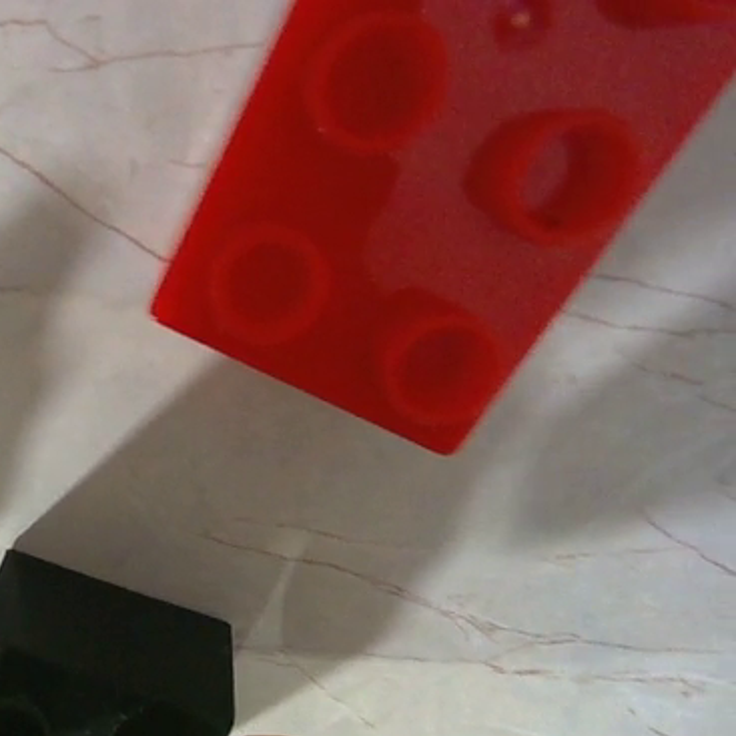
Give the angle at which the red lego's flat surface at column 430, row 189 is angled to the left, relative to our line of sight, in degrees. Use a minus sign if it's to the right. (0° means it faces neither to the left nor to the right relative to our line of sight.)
-14
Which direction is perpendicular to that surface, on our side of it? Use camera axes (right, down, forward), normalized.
(0.17, 0.31, -0.93)
